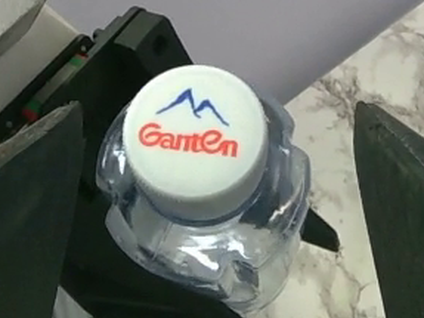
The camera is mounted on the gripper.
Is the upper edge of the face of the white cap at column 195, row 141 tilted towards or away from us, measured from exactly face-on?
Away.
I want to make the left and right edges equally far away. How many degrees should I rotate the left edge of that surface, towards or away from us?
Turn it 7° towards us.
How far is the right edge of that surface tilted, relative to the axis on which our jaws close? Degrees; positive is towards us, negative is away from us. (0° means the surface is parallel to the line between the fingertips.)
2
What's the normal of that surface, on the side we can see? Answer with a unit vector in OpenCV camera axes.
(-0.10, -0.21, -0.97)
